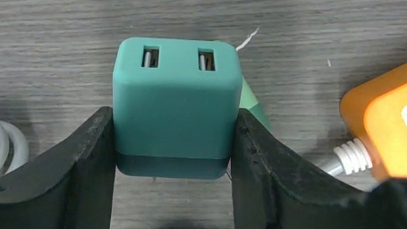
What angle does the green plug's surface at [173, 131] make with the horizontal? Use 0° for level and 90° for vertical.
30 deg.
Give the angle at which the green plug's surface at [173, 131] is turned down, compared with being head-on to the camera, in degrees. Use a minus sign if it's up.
40
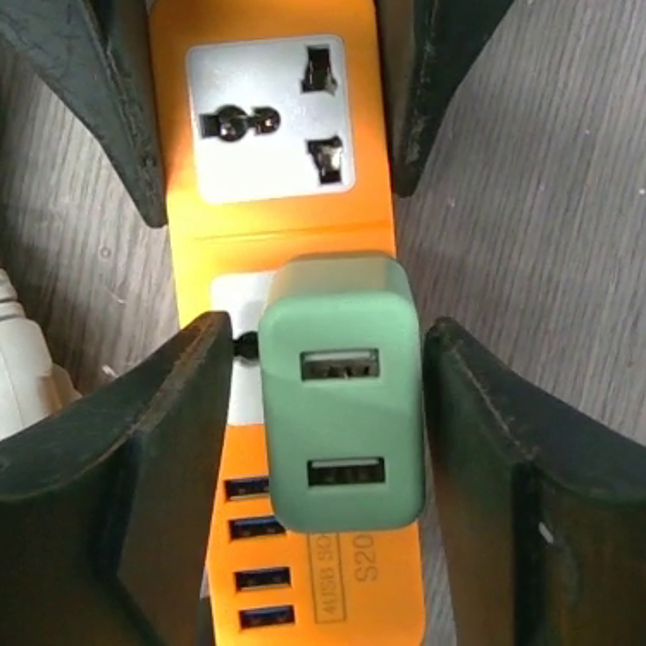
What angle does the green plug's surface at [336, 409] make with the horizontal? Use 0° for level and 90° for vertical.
3 deg.
